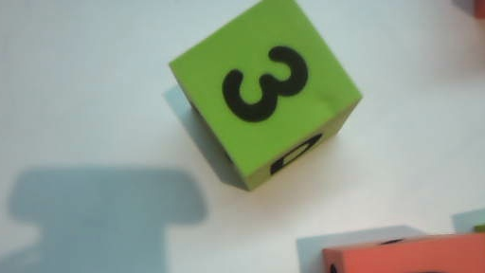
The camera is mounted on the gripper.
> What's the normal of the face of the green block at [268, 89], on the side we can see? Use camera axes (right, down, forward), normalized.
(-0.04, -0.26, -0.97)
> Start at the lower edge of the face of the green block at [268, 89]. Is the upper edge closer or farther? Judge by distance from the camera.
Farther.
